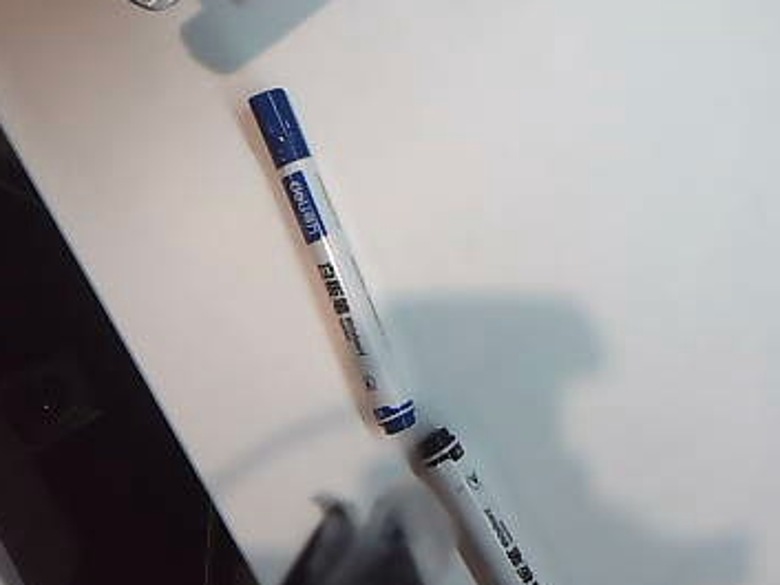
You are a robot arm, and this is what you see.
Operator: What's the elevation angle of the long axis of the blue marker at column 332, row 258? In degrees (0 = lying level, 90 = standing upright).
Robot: 1 degree
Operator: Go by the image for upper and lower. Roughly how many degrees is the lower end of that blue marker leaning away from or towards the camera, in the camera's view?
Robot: 3 degrees towards the camera
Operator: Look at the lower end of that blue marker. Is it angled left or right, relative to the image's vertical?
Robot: Right
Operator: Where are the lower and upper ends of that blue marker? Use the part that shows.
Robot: column 401, row 431 and column 265, row 90
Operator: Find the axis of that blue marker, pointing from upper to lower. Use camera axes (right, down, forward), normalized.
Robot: [0.38, 0.92, -0.01]
